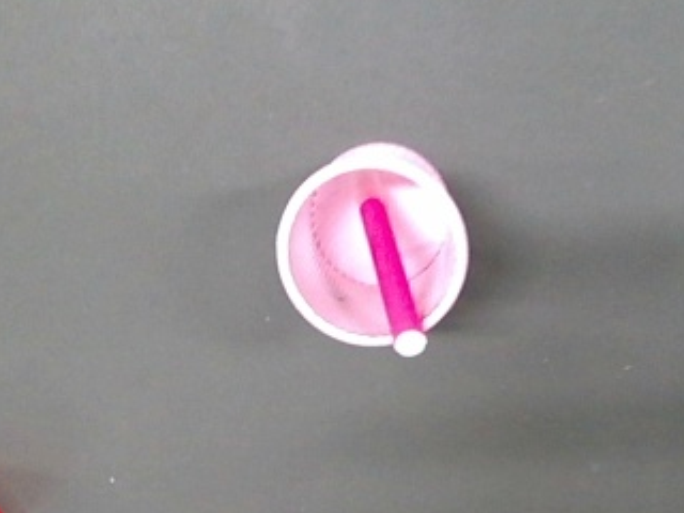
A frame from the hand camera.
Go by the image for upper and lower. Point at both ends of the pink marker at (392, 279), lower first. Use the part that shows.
(414, 356) and (369, 198)

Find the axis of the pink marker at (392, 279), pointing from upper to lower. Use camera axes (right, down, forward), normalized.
(0.17, 0.69, -0.70)

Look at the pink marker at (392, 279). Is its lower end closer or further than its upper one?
closer

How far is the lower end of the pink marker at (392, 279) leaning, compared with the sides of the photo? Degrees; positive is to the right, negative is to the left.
16

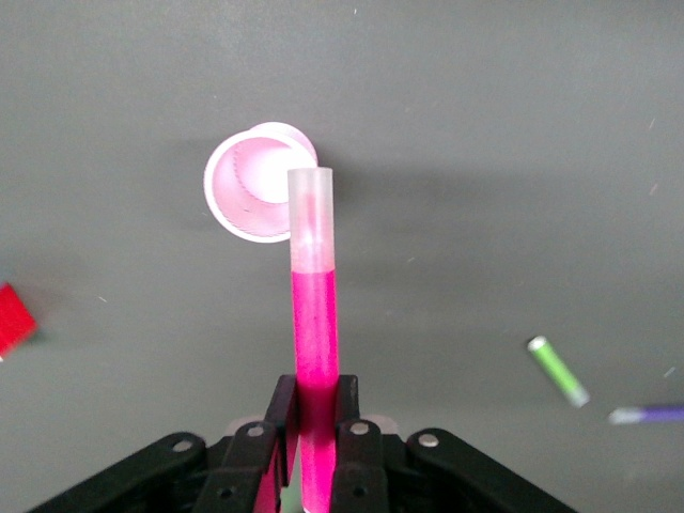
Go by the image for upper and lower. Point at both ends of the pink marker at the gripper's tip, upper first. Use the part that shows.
(309, 168) and (321, 512)

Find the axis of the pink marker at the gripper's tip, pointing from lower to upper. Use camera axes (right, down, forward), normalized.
(-0.02, -1.00, -0.10)

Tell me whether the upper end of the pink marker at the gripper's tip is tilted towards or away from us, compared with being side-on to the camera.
towards

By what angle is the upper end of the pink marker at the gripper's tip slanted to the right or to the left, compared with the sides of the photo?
2 deg left

